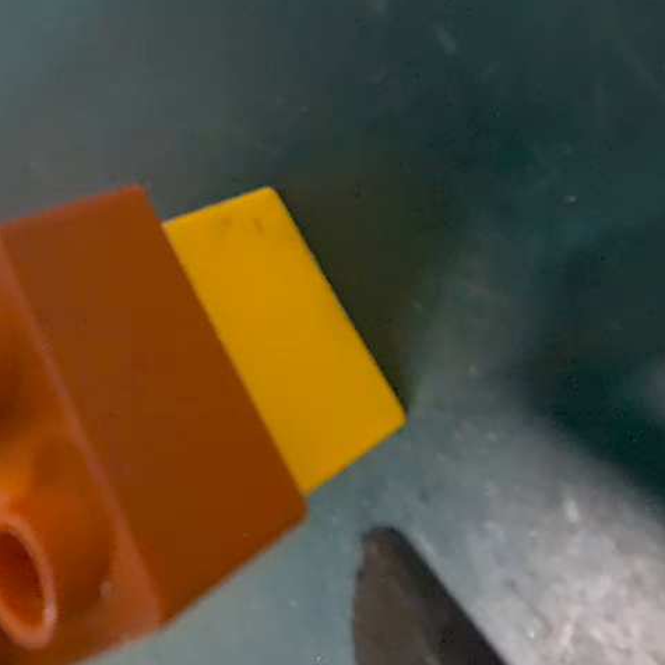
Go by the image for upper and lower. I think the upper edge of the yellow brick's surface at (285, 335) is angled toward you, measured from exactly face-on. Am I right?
no

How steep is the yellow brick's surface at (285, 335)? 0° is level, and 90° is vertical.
84 degrees

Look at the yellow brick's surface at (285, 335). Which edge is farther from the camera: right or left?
right

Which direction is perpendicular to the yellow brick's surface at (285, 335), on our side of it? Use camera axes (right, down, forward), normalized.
(0.62, -0.40, -0.67)

